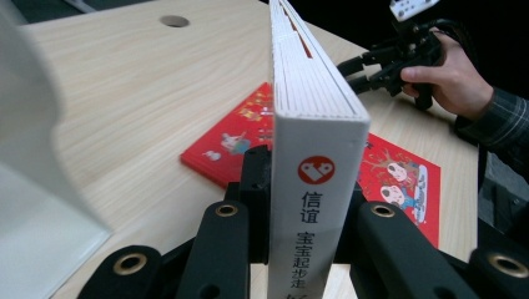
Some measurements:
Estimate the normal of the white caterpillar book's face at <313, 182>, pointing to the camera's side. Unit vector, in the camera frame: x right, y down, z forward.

(-0.03, 0.54, -0.84)

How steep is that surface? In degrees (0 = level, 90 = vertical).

77 deg

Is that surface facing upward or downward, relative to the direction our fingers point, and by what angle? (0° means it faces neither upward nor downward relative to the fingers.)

Downward by 15 deg

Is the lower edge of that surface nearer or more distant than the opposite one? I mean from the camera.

More distant

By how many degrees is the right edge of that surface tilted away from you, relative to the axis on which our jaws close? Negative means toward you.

-2

